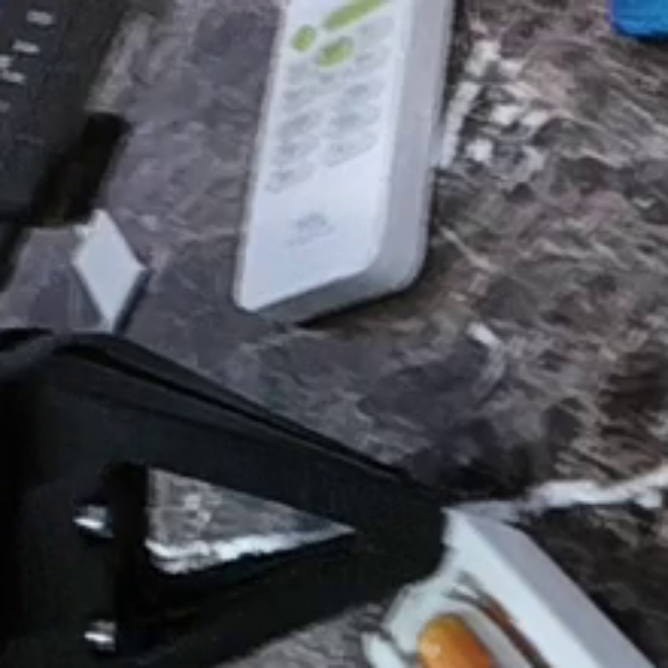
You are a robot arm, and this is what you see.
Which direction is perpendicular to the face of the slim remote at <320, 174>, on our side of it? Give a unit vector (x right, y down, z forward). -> (-0.75, -0.28, -0.60)
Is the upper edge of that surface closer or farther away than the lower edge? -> Farther away
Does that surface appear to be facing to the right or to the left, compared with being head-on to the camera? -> Left
